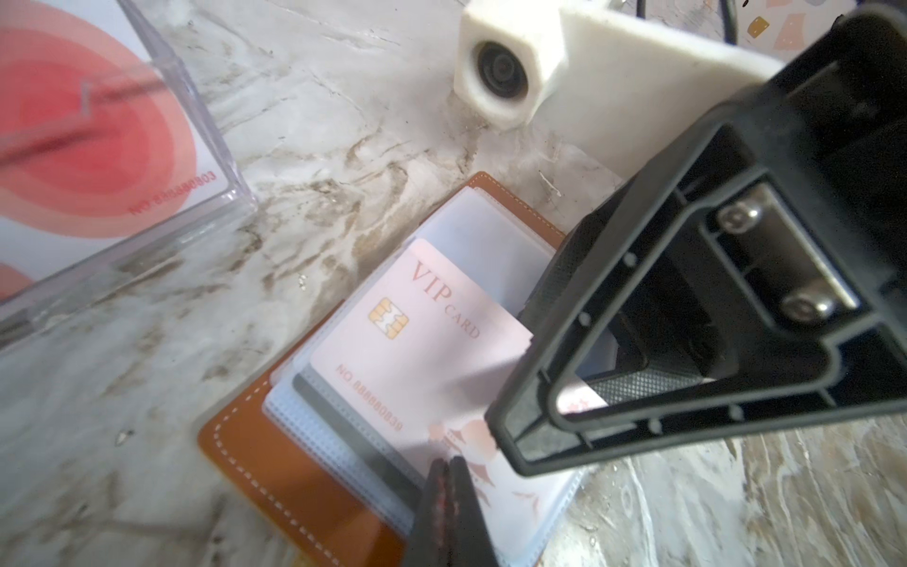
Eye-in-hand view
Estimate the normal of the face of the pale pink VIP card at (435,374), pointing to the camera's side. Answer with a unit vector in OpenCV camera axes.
(0.07, -0.27, -0.96)
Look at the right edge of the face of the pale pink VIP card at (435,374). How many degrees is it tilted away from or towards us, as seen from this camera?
1° away
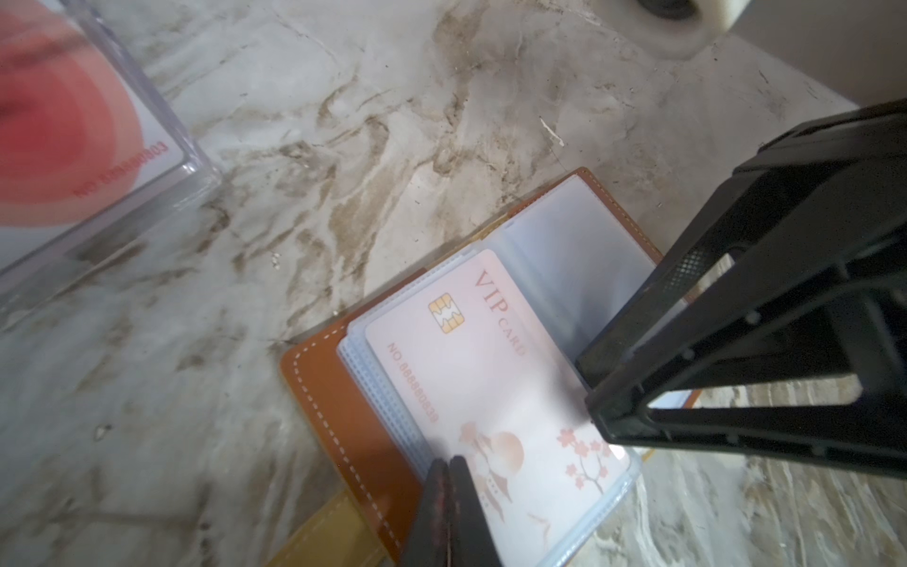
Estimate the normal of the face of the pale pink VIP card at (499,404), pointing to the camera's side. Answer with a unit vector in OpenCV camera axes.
(0.18, -0.32, -0.93)
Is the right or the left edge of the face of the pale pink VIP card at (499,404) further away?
right
